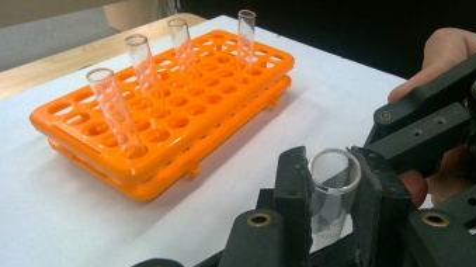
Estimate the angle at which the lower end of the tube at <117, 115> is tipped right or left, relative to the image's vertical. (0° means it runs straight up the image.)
Right by 24°
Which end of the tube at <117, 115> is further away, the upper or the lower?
The lower end
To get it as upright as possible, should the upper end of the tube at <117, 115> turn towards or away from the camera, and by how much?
Turn it away from the camera by 2°
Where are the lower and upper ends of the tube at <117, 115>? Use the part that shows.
<135, 157> and <96, 68>
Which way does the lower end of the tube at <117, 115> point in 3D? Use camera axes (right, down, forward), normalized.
x=0.05, y=0.74, z=0.67
